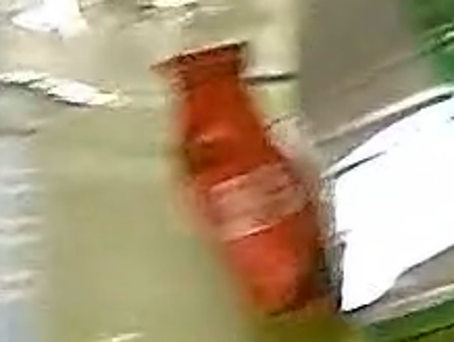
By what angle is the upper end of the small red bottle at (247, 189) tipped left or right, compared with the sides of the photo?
Left by 24 degrees.
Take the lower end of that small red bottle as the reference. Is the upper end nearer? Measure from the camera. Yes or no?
No.
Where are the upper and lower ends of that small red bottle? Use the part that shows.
(187, 51) and (308, 326)
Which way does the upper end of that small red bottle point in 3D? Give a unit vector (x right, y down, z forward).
[-0.39, -0.90, 0.16]
